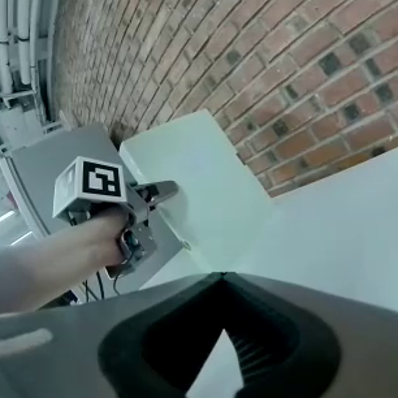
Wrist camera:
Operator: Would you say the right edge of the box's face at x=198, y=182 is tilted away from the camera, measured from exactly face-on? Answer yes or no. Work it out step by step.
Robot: Normal (right, down, forward): x=0.44, y=-0.25, z=-0.86
Result: Yes
